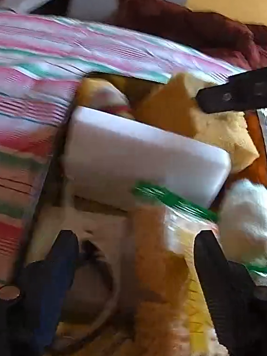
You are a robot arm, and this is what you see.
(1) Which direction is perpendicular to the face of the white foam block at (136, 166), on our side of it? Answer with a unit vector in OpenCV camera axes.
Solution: [0.05, 0.33, -0.94]
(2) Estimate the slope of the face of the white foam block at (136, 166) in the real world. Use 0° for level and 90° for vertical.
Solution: 61 deg
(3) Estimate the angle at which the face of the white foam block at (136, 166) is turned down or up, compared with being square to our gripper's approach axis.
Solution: 0 deg
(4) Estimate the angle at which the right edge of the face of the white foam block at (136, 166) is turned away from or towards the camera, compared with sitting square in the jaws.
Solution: away from the camera by 3 deg
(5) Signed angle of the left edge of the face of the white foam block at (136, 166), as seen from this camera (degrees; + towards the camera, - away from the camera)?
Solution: 4
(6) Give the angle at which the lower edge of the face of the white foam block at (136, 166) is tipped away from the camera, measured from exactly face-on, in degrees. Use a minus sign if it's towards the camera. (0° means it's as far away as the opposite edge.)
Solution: 17
